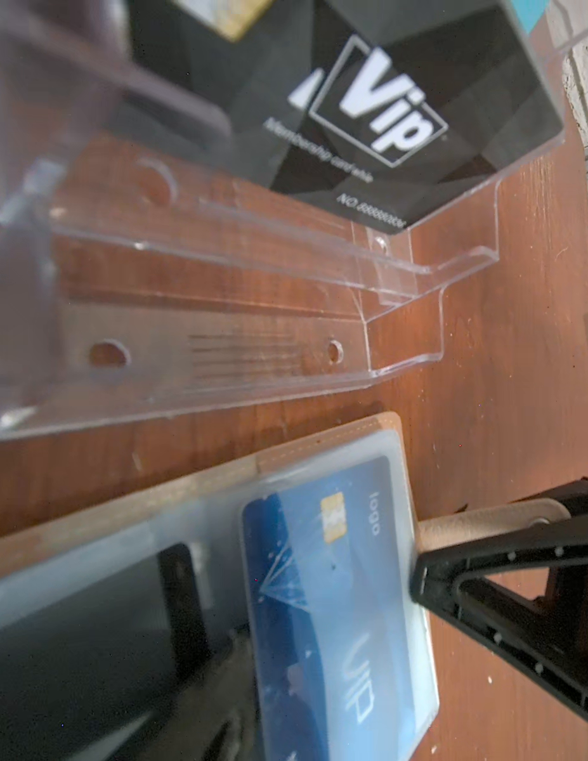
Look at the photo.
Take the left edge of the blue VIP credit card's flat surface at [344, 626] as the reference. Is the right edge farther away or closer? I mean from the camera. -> Farther away
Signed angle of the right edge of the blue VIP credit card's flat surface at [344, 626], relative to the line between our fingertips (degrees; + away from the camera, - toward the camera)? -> 62
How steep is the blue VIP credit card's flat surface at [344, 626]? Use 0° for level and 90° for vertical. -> 2°
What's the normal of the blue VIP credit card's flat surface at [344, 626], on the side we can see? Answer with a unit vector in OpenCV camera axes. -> x=0.69, y=-0.12, z=-0.72
